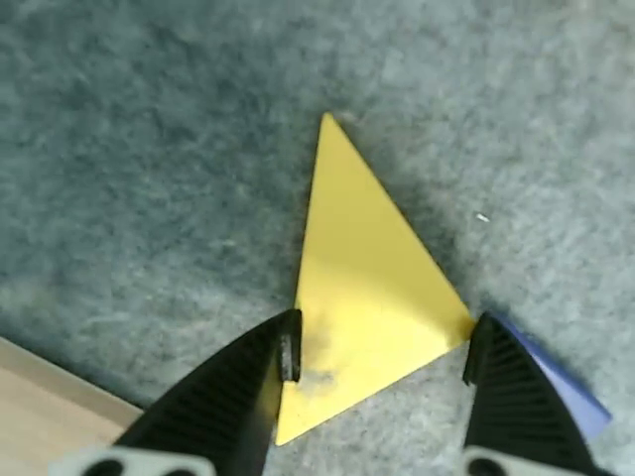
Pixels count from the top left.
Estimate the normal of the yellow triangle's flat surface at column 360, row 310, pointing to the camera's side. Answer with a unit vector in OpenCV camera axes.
(-0.06, 0.20, -0.98)
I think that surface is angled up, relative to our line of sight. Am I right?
no
